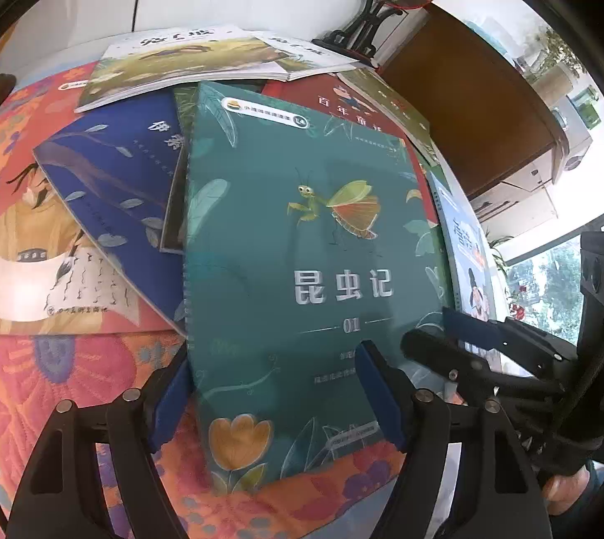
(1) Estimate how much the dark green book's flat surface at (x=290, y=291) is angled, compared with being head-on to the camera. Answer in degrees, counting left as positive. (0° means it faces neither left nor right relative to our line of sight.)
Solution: -25
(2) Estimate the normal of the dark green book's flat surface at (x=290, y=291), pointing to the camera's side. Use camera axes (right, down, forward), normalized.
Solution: x=0.46, y=-0.16, z=-0.88
